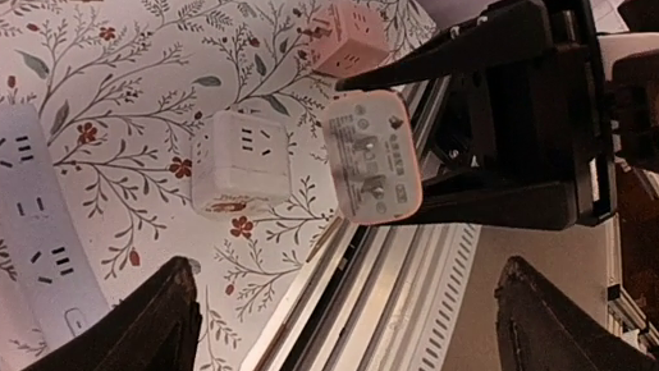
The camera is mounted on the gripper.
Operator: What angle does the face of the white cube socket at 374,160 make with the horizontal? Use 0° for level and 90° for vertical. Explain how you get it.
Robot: Normal (right, down, forward): (-0.18, 0.24, -0.95)
Up: (0.58, -0.32, -0.75)
Result: 58°
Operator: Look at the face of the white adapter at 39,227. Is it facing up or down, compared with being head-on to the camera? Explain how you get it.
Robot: Normal (right, down, forward): (0.58, -0.33, -0.75)
Result: Up
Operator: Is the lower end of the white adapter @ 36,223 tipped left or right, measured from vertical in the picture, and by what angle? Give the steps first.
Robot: Ends: lower 85,336; upper 2,105
Result: 20° right
